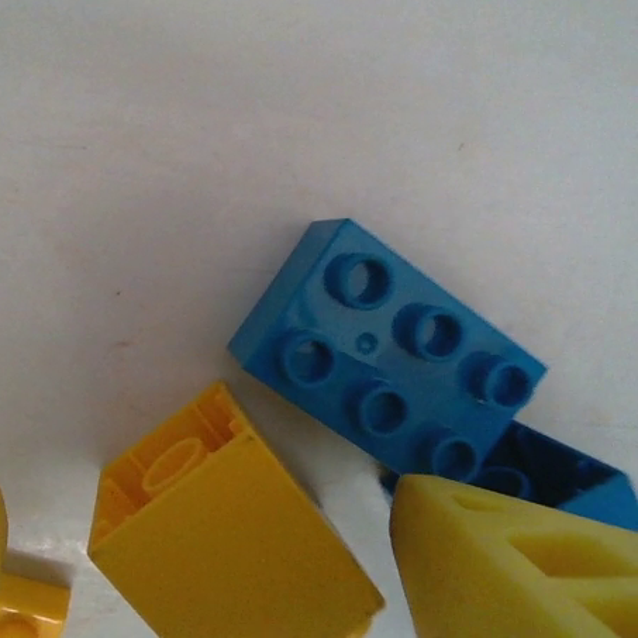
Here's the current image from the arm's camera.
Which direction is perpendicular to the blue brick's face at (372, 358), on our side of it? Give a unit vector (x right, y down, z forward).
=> [0.32, 0.13, -0.94]
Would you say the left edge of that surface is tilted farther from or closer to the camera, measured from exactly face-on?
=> Closer to the camera
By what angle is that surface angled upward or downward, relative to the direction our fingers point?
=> 20° upward
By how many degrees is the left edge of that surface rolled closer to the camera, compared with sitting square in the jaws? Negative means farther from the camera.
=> 6
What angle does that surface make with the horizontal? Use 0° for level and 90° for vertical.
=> 1°
